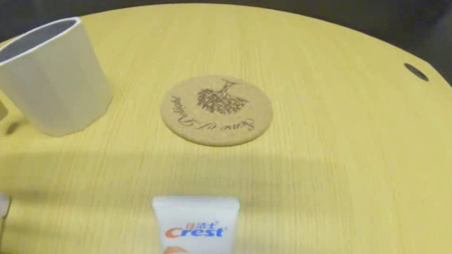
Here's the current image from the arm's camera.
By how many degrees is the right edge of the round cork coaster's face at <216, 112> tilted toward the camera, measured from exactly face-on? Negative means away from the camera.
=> -4
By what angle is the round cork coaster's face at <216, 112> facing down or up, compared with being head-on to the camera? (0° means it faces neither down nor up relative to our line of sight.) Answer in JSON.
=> {"direction": "up", "degrees": 45}
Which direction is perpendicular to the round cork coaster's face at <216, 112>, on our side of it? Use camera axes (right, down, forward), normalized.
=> x=0.08, y=-0.66, z=-0.75
